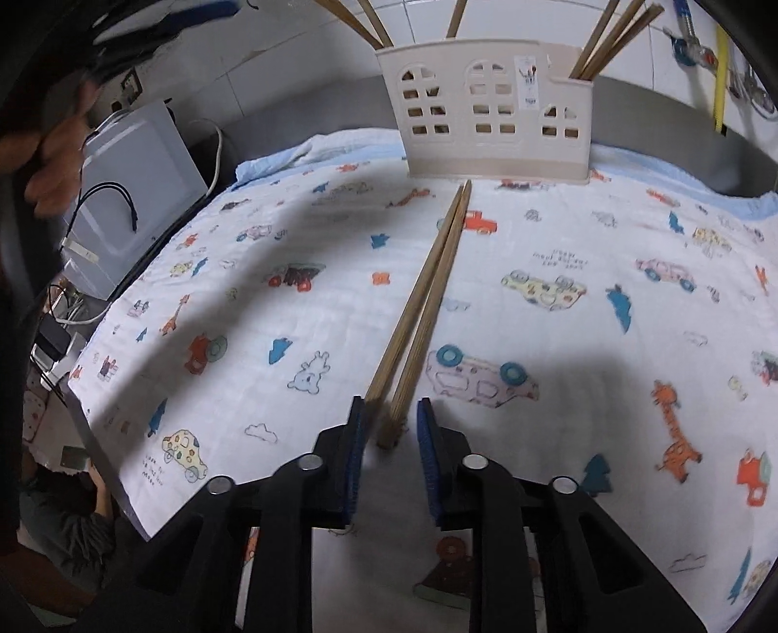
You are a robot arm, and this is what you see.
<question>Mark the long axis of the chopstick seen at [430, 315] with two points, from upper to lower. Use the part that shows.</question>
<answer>[470, 180] and [384, 448]</answer>
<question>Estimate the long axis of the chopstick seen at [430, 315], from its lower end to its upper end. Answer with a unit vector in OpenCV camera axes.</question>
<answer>[0.32, -0.77, 0.55]</answer>
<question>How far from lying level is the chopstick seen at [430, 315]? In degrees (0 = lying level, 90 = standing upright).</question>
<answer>0°</answer>
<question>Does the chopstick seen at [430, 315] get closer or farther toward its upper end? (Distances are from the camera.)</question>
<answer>Farther</answer>
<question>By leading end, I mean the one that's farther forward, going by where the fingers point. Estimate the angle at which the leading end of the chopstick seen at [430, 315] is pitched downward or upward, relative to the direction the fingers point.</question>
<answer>Upward by 42°</answer>
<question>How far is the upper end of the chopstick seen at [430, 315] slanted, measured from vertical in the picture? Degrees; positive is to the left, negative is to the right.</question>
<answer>-18</answer>
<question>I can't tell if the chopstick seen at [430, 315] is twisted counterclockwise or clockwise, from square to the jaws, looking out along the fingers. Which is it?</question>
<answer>Clockwise</answer>
